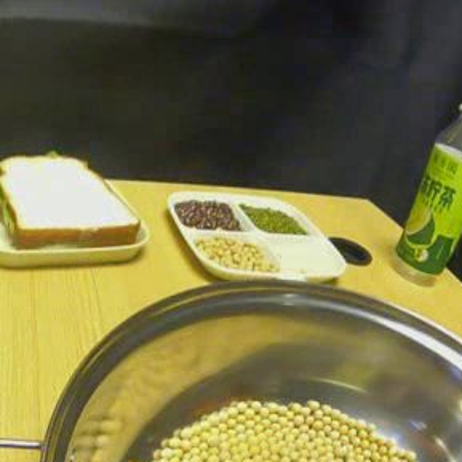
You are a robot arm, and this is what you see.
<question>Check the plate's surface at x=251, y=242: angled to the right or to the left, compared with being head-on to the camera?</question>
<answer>To the right.</answer>
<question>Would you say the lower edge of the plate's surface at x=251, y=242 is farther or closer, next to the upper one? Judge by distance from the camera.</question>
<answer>Closer.</answer>
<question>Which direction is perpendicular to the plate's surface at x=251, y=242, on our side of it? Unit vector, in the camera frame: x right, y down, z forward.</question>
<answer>(0.27, -0.84, -0.46)</answer>
